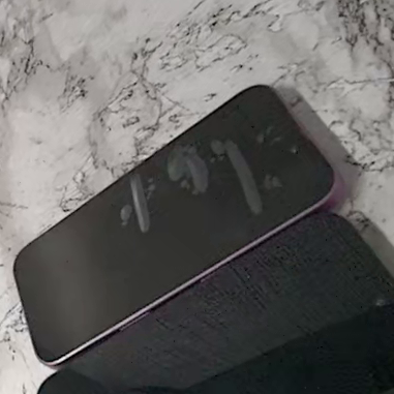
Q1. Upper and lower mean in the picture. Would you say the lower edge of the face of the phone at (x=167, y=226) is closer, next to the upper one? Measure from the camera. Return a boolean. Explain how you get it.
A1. Normal (right, down, forward): [-0.42, -0.46, -0.78]
Result: True

